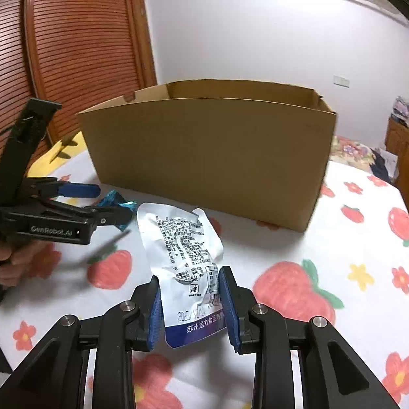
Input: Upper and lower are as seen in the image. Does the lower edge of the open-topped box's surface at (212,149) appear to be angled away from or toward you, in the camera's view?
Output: away
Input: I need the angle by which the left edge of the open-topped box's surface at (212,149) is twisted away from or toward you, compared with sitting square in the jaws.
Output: 27 degrees away
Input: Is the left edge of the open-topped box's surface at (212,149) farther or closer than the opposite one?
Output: farther
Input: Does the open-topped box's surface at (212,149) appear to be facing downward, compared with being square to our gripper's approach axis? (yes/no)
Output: yes
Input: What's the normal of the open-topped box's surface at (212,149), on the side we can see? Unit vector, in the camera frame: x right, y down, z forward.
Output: x=-0.41, y=0.63, z=-0.66
